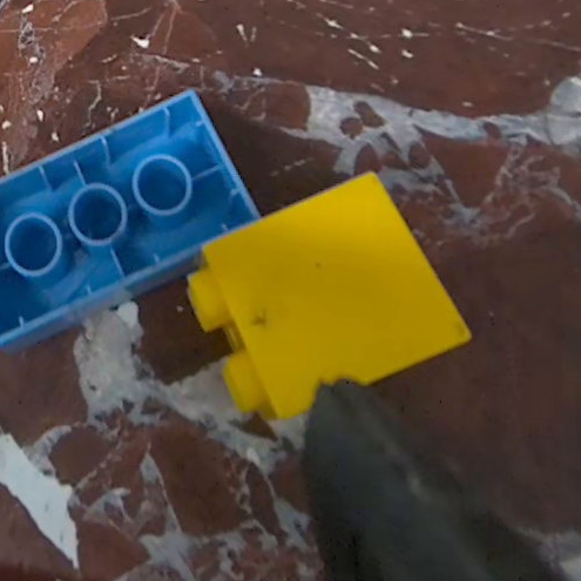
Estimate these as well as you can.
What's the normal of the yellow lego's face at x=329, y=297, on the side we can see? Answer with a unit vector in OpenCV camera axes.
x=0.12, y=-0.15, z=-0.98
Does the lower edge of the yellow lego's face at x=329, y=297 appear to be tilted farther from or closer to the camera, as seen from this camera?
Closer
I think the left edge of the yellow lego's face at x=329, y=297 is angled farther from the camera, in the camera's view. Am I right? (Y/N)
N
